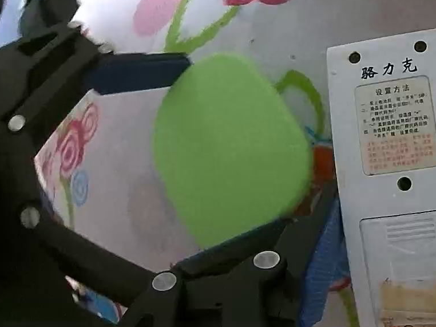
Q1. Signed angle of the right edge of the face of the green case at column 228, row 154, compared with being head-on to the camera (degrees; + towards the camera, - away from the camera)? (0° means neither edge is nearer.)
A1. 35

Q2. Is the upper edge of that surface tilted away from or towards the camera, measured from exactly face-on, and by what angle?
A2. 13 deg away

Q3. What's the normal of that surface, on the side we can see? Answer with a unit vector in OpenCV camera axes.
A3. x=-0.58, y=-0.16, z=-0.79

